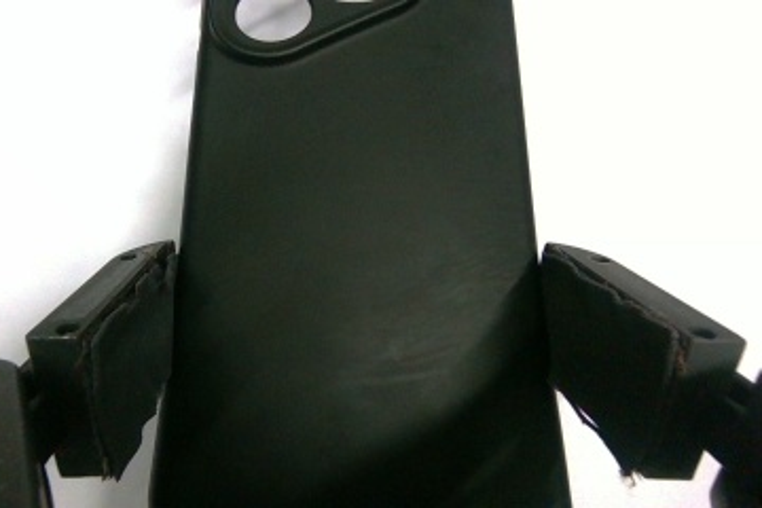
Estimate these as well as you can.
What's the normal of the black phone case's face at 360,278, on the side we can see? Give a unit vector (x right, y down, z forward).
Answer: (0.09, -0.26, -0.96)
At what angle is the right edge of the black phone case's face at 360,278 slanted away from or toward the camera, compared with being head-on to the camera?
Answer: Away by 3°.
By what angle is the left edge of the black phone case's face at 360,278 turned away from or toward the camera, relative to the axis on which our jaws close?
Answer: Away by 3°.
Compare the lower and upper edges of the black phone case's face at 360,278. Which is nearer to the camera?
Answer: Lower.
